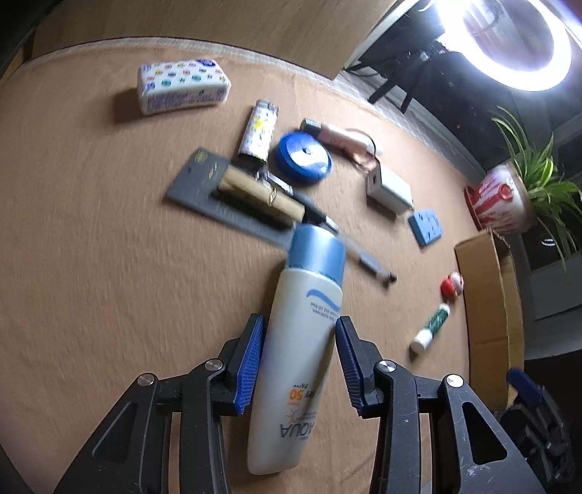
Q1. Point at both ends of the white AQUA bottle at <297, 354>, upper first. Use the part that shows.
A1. <319, 226> and <272, 478>

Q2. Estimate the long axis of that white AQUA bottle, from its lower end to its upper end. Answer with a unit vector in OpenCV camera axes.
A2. x=0.20, y=-0.87, z=0.45

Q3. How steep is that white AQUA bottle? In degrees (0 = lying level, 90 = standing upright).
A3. 1°

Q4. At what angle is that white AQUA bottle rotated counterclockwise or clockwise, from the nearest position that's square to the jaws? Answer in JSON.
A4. {"direction": "clockwise", "degrees": 13}

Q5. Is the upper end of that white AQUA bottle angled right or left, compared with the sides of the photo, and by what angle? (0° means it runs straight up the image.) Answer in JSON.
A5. {"direction": "right", "degrees": 11}

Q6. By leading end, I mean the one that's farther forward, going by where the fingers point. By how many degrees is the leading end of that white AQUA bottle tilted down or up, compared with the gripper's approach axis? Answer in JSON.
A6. {"direction": "up", "degrees": 50}

